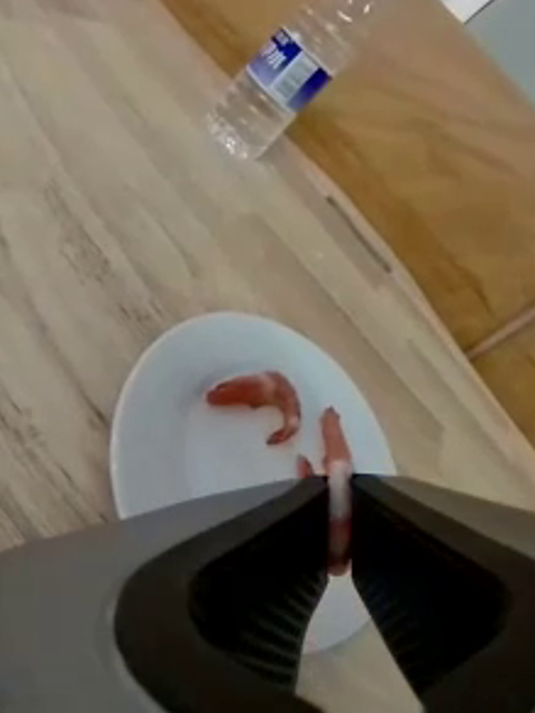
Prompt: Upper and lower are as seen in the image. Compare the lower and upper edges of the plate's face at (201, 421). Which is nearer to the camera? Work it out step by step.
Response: Normal (right, down, forward): (0.59, -0.40, -0.70)
Result: Lower.

